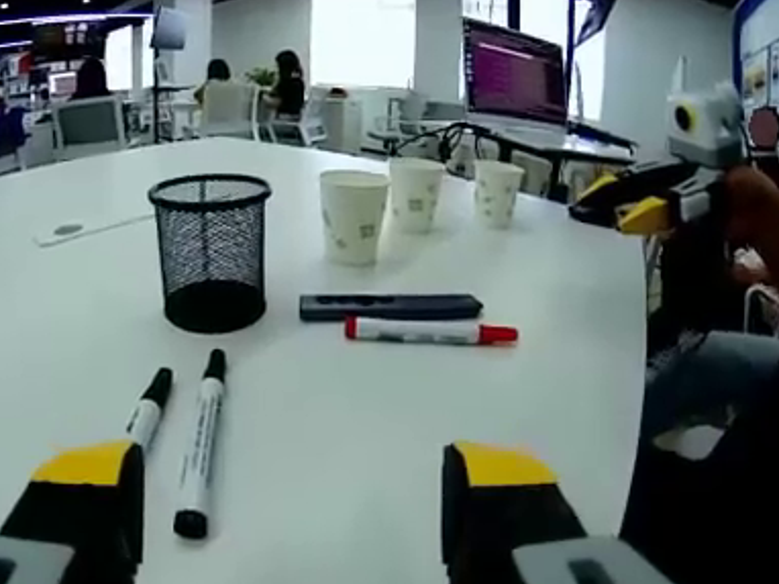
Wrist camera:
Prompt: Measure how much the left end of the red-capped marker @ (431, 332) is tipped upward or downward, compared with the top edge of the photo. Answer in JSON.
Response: {"direction": "up", "degrees": 2}

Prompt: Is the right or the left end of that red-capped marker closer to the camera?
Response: The left end

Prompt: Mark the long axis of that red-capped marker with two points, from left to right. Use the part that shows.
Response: (345, 328) and (517, 334)

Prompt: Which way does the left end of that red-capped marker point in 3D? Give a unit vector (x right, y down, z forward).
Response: x=-0.99, y=-0.05, z=-0.11

